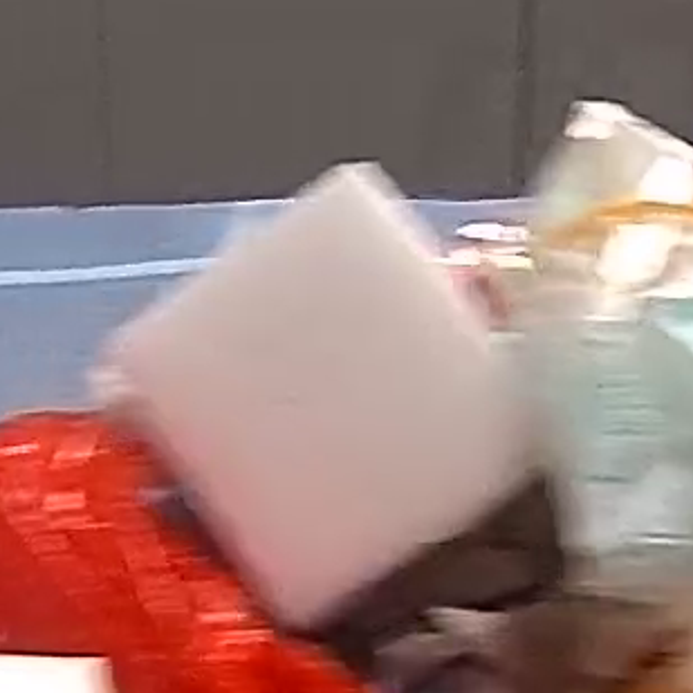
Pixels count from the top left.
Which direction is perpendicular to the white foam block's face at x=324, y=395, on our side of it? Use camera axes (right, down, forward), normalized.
[-0.14, -0.16, -0.98]
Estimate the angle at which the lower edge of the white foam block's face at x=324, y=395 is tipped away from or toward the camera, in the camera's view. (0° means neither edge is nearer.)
7° toward
